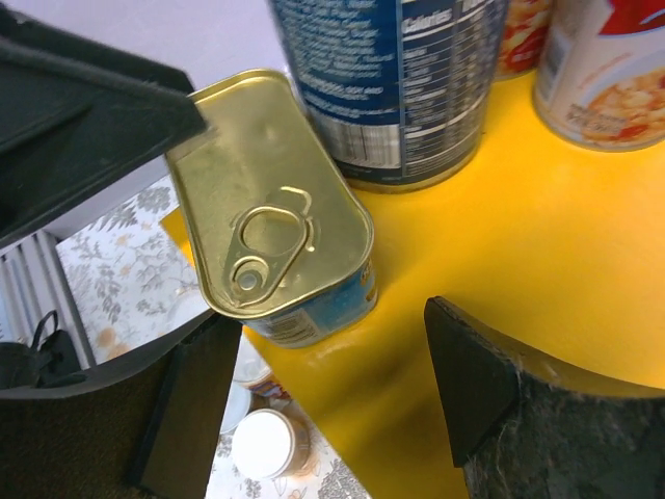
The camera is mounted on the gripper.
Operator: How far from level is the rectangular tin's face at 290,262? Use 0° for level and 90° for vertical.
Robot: 3 deg
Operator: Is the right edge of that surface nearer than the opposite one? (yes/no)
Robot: yes
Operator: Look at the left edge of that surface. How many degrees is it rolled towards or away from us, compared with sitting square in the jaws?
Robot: 10 deg away
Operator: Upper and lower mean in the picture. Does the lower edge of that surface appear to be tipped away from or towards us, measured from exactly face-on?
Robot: towards
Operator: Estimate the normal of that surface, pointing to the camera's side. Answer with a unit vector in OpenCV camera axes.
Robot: x=-0.19, y=-0.48, z=-0.86
